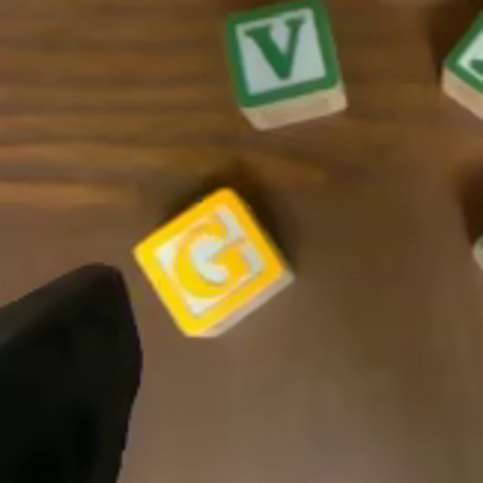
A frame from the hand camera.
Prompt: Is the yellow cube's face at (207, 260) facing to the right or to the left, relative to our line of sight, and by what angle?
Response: To the left by 10 degrees.

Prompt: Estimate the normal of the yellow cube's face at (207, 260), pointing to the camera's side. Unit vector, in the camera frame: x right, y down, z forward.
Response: (-0.14, -0.12, -0.98)

